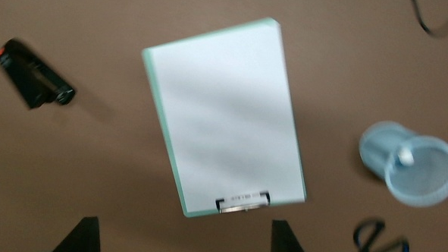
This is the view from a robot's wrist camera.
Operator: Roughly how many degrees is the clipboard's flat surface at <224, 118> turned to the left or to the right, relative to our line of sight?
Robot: Left by 4°.
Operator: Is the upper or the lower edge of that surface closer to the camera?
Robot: Upper.
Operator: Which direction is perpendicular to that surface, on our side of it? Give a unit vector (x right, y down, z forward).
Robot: (-0.06, 0.21, -0.97)
